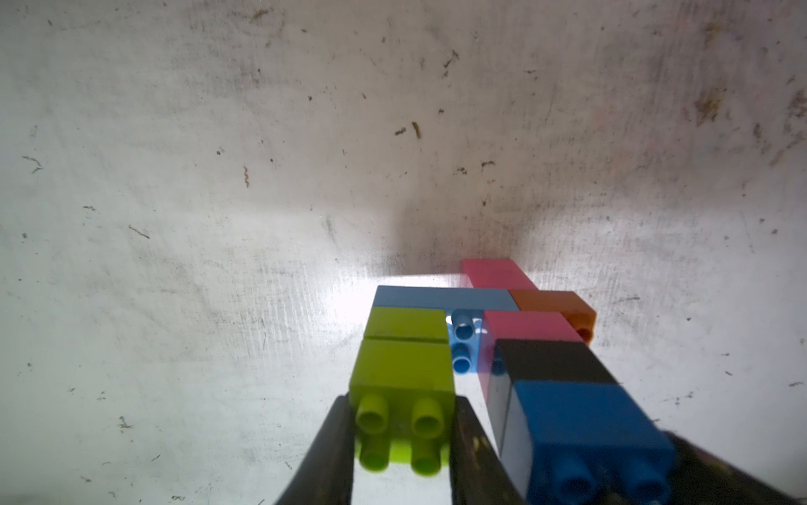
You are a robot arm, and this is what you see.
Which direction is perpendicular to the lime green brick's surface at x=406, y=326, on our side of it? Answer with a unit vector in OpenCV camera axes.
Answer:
(0.00, -0.93, -0.38)
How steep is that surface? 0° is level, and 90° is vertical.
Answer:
87 degrees.
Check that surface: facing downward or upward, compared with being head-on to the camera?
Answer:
Upward.
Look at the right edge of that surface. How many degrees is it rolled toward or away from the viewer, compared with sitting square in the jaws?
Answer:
0 degrees.
